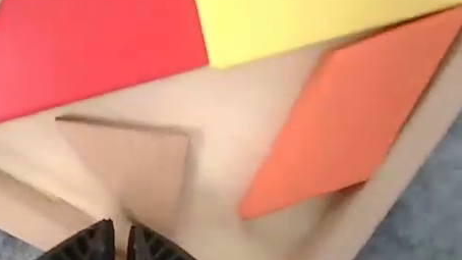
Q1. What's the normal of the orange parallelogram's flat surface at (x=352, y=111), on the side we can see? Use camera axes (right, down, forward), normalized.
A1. (0.22, 0.17, -0.96)

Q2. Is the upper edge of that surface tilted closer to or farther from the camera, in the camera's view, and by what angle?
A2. 9° closer to the camera

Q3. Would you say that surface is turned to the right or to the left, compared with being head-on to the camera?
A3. to the right

